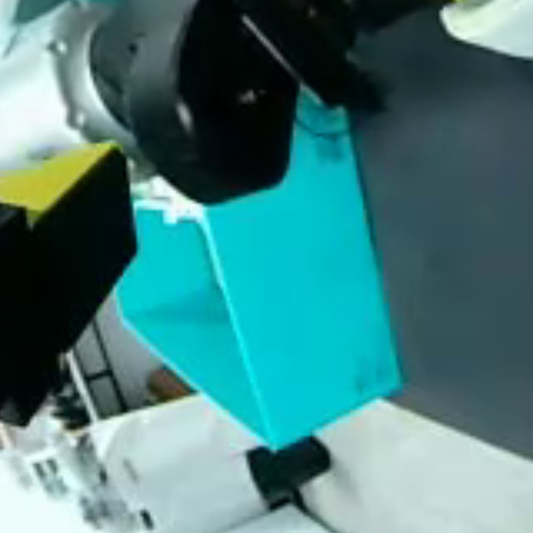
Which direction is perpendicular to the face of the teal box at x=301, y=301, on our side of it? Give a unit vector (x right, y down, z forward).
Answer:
x=0.50, y=0.22, z=-0.84
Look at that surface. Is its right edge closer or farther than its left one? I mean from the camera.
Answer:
farther
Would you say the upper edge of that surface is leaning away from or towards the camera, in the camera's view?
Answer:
towards
